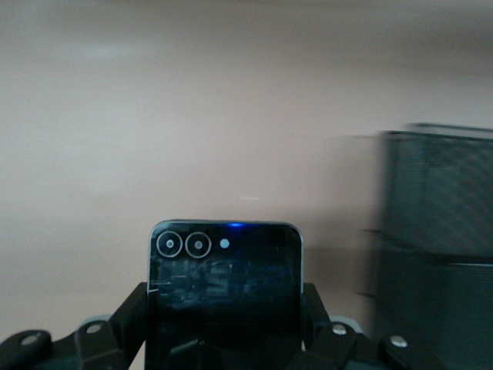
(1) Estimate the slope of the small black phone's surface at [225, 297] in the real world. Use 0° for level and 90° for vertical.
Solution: 6 deg.
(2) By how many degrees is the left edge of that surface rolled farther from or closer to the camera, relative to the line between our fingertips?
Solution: Closer to the camera by 1 deg.
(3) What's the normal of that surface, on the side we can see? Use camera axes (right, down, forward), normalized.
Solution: [0.02, -0.08, -1.00]
